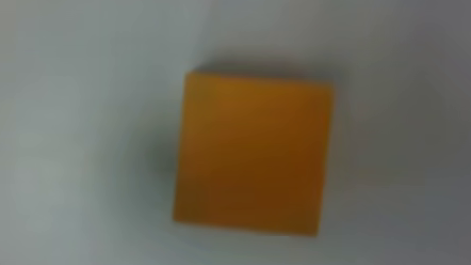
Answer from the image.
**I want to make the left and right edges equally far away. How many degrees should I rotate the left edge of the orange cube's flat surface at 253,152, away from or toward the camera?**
Turn it 3° away from the camera

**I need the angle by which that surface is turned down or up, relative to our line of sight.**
5° down

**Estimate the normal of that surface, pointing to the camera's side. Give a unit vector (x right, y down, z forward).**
(0.03, 0.05, -1.00)

